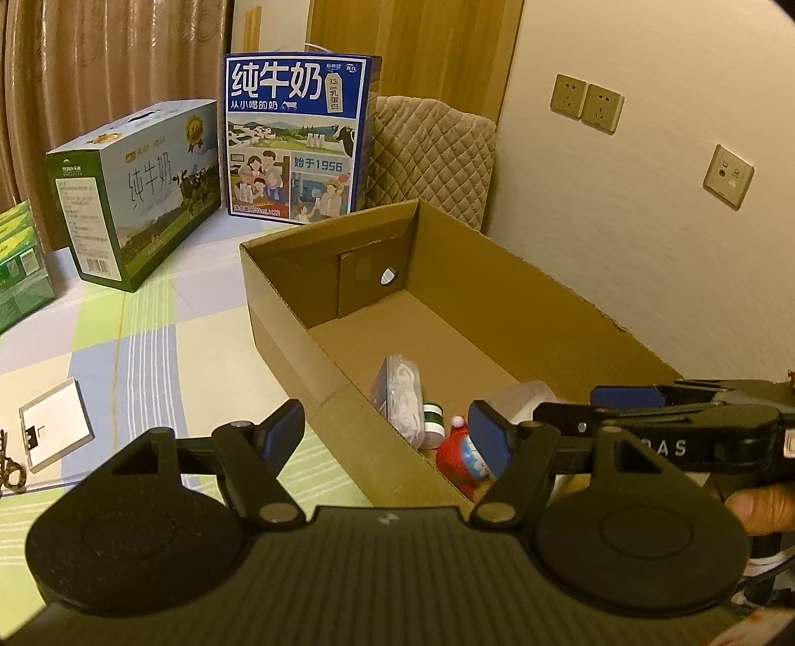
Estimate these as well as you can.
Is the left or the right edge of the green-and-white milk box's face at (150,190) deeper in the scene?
Right.
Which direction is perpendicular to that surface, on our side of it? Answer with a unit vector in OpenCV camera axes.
[0.98, 0.19, 0.01]
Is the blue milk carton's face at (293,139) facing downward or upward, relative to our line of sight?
Down.
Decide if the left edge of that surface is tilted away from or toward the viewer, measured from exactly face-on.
Away.
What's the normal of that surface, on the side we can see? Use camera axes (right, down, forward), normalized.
[-0.12, 0.65, -0.75]
